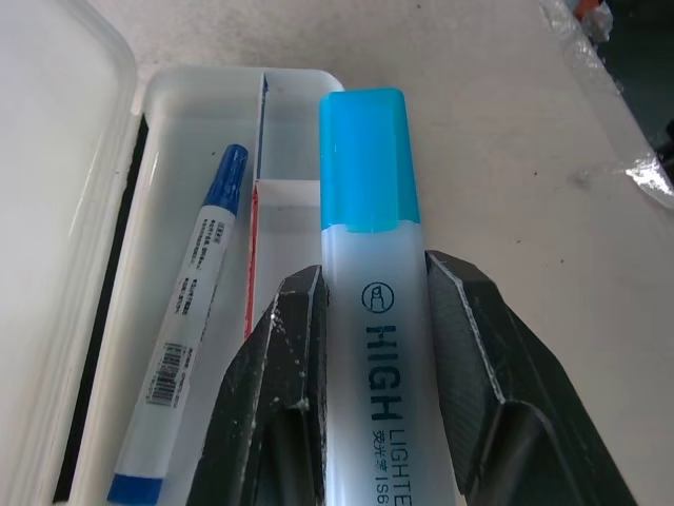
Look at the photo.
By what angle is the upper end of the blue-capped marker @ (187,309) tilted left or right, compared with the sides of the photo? 17 degrees right.
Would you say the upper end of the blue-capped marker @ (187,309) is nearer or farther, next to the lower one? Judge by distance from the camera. Farther.
